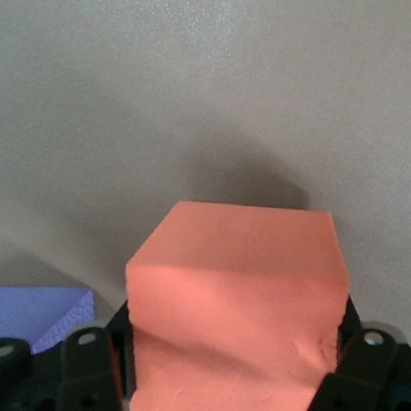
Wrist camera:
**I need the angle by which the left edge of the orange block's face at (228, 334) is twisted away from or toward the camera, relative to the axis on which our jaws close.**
2° away

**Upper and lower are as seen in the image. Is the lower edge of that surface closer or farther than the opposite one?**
farther

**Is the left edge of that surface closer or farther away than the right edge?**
farther away

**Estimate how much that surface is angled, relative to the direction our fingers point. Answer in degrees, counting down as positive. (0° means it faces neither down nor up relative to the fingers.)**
5

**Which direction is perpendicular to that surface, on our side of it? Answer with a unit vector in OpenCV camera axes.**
(-0.18, 0.30, -0.94)

